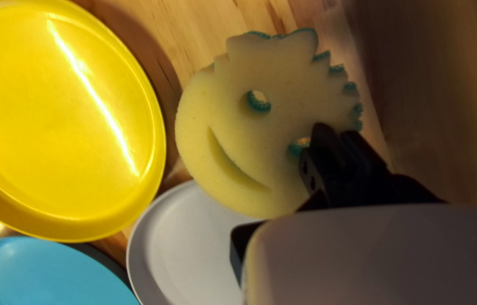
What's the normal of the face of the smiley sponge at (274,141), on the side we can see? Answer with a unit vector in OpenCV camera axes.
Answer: x=-0.04, y=0.33, z=-0.94
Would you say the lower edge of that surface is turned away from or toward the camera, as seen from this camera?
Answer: away
